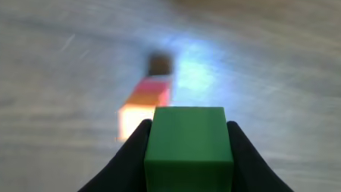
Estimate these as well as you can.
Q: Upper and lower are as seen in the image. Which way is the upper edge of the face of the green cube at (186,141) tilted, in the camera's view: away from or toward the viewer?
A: Away
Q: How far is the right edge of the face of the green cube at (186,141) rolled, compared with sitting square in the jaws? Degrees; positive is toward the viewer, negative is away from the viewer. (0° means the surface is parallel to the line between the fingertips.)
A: -2
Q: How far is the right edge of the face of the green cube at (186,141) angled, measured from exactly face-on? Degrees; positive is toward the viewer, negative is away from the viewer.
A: 1
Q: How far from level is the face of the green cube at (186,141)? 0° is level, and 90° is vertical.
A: 78°
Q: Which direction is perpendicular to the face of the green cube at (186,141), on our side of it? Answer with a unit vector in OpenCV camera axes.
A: [-0.04, -0.82, -0.58]
